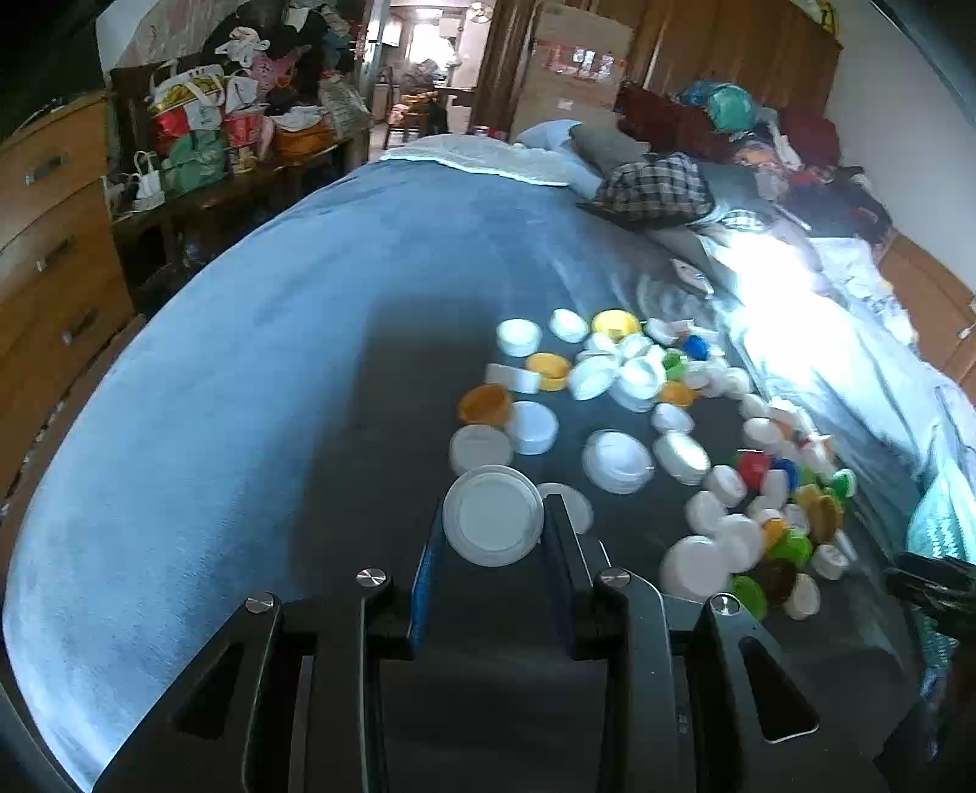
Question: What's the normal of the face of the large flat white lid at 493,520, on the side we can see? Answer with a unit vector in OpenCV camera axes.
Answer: (0.01, -0.57, -0.82)

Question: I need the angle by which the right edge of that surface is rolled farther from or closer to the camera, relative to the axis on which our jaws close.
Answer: 0 degrees

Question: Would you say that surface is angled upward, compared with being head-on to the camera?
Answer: yes

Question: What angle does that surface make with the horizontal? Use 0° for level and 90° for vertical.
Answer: 15 degrees

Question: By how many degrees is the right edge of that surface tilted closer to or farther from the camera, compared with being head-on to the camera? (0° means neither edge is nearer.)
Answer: farther by 1 degree

